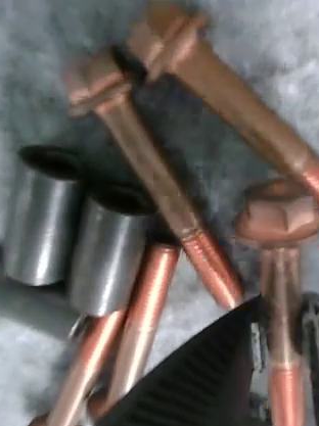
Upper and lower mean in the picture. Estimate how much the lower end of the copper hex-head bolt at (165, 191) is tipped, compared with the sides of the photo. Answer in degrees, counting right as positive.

32

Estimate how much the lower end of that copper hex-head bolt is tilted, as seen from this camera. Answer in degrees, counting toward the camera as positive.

-18

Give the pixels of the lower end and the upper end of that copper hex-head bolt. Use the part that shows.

(236, 305) and (83, 58)

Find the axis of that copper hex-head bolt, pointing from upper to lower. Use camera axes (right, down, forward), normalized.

(0.50, 0.81, 0.31)

